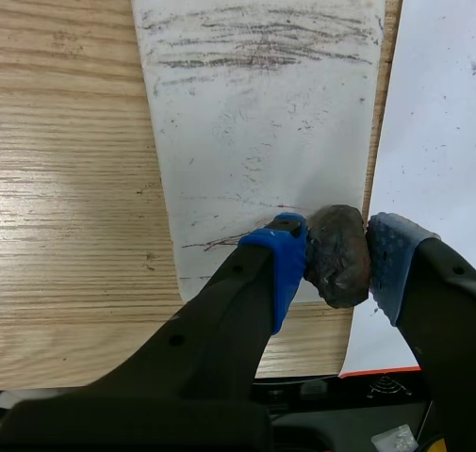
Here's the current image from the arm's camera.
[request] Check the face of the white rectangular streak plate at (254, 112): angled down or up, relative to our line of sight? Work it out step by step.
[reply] Normal (right, down, forward): [-0.02, 0.51, -0.86]
Result: down
